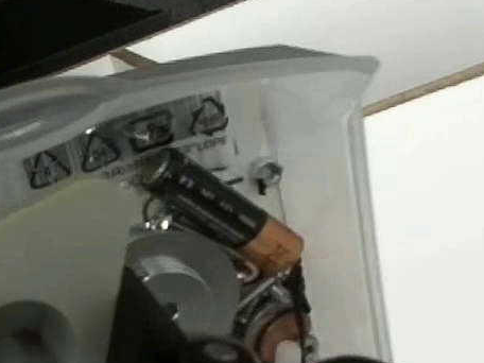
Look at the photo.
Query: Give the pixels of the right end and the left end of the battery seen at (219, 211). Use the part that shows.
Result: (294, 265) and (148, 160)
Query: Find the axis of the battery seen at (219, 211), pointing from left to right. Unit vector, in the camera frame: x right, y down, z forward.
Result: [0.71, 0.58, 0.40]
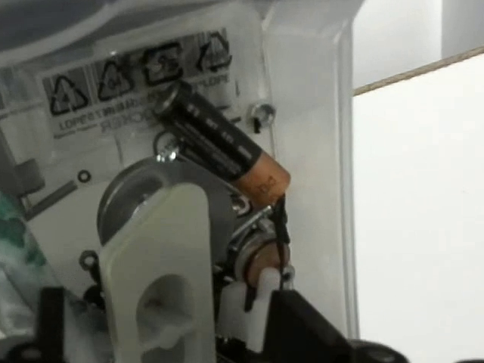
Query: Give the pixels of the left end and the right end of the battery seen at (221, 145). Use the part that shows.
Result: (163, 93) and (280, 197)
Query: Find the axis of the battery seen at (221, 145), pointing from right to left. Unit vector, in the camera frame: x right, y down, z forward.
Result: [-0.68, -0.63, -0.37]
